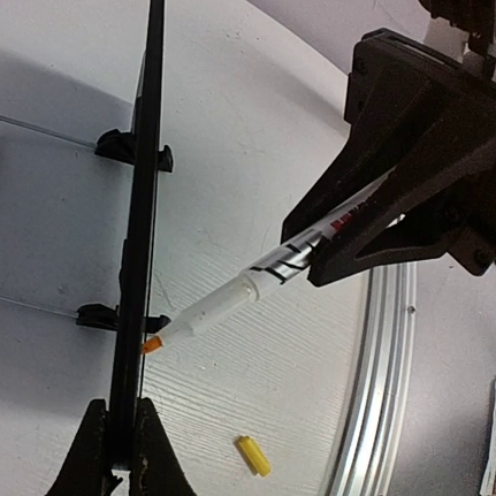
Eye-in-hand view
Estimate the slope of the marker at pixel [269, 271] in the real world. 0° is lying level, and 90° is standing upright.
22°
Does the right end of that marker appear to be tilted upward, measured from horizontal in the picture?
yep
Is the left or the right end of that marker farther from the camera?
right
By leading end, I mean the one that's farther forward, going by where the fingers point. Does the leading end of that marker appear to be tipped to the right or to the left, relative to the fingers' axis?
right
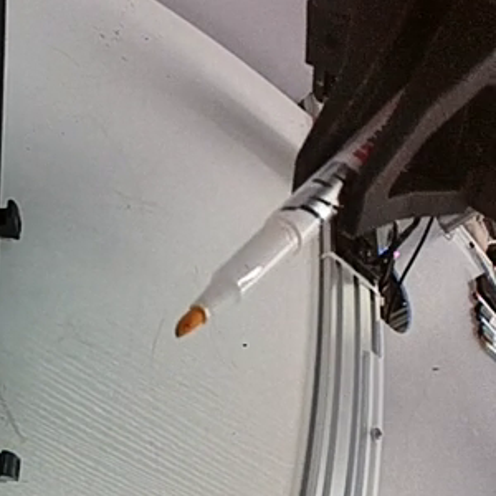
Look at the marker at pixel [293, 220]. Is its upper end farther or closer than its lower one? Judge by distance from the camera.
farther
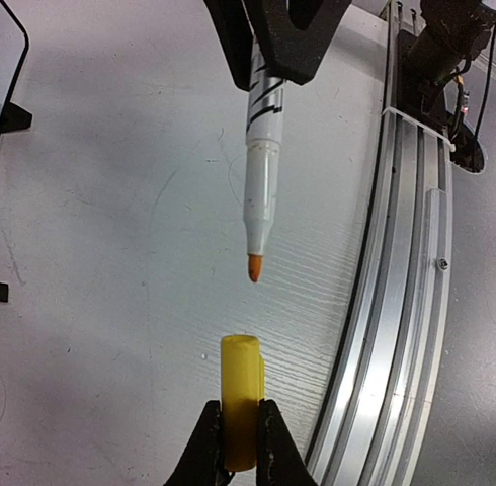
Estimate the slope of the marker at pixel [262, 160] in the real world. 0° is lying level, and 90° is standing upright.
21°
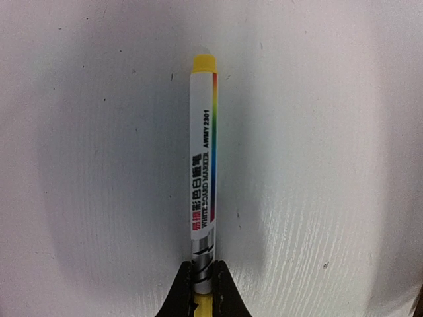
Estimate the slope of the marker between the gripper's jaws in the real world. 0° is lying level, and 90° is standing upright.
3°
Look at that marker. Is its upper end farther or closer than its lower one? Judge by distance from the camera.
closer
